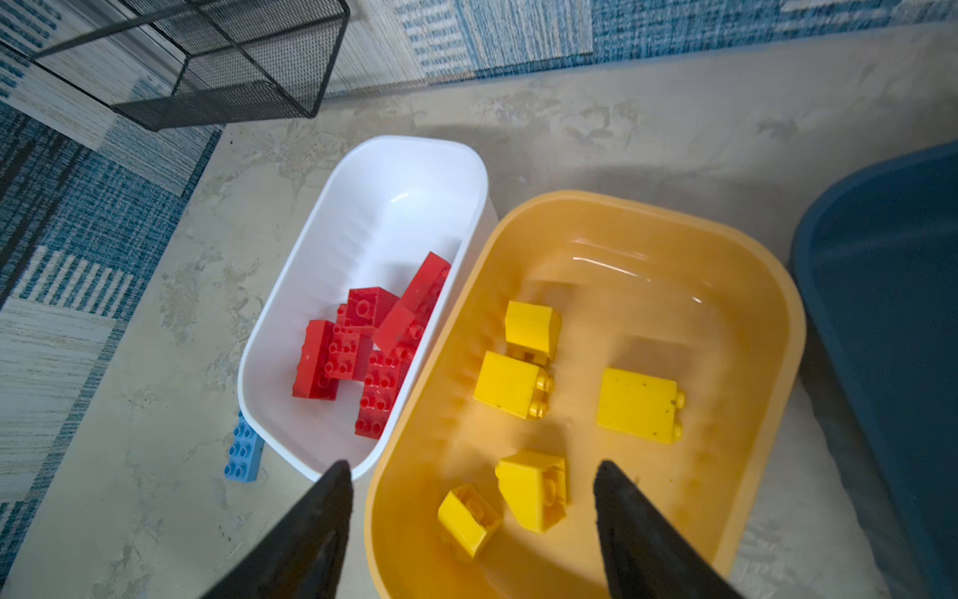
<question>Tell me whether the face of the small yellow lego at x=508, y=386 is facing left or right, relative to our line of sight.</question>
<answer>Left</answer>
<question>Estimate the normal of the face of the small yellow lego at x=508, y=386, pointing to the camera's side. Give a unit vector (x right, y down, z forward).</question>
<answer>(-0.36, -0.29, -0.88)</answer>
